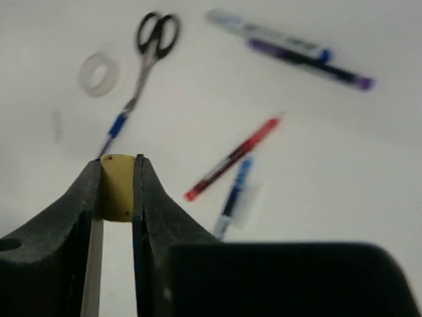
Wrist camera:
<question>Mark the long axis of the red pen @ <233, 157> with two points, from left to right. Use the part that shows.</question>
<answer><186, 199> and <282, 115></answer>
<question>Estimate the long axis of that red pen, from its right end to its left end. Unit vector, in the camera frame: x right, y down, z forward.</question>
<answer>[-0.71, 0.64, 0.30]</answer>
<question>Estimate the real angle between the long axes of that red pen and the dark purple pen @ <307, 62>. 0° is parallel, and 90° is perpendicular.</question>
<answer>69 degrees</answer>
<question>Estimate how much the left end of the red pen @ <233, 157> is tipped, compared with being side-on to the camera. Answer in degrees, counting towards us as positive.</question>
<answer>-16</answer>
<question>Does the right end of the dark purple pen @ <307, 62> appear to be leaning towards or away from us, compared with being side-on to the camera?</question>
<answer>towards us</answer>
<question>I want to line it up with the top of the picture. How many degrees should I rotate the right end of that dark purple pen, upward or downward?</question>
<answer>turn it 20 degrees upward</answer>
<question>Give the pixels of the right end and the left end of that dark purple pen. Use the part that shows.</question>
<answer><372, 87> and <247, 41></answer>
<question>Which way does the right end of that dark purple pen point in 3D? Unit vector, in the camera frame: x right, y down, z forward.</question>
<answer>[0.73, 0.48, -0.48]</answer>
